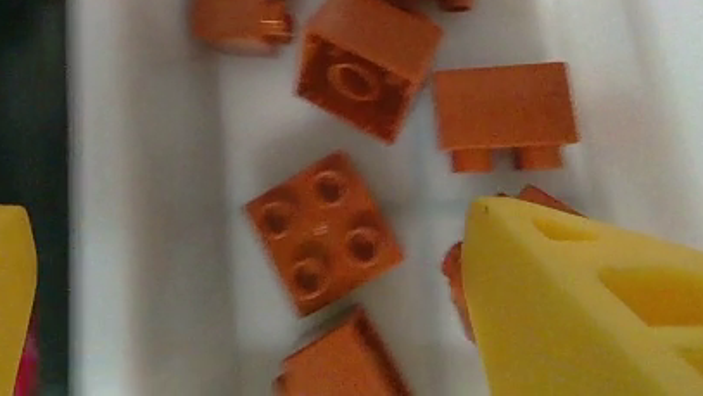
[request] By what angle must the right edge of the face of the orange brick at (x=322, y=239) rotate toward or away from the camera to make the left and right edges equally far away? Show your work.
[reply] Normal (right, down, forward): [-0.04, -0.03, -1.00]
Result: Turn it away from the camera by 5°
